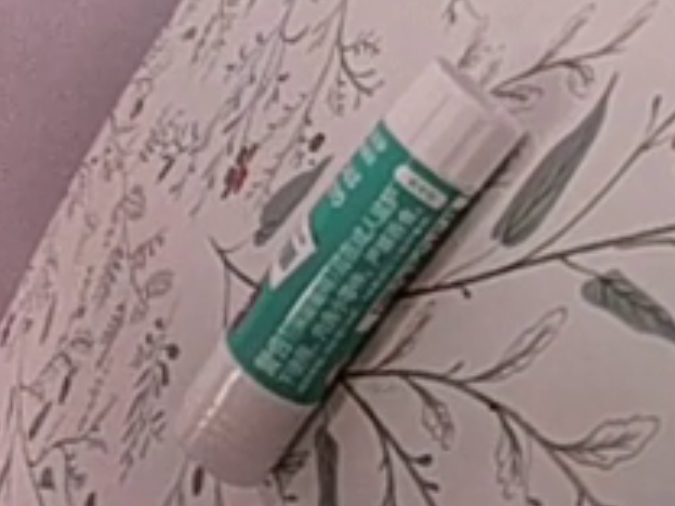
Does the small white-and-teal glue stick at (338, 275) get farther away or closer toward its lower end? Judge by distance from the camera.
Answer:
farther away
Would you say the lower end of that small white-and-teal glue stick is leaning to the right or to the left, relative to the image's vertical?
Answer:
to the left
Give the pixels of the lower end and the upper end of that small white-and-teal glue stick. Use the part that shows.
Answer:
(212, 473) and (479, 88)
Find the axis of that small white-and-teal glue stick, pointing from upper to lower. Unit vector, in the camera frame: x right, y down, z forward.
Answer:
[-0.56, 0.77, 0.29]
